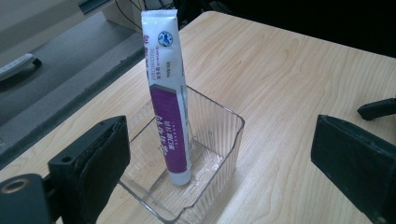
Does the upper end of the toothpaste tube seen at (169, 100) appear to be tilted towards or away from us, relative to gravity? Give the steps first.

Ends: upper (157, 10); lower (181, 184)
Axis, lower to upper (right, down, forward): [-0.05, -0.86, -0.51]
Up: [-0.13, -0.59, -0.79]
Result: away

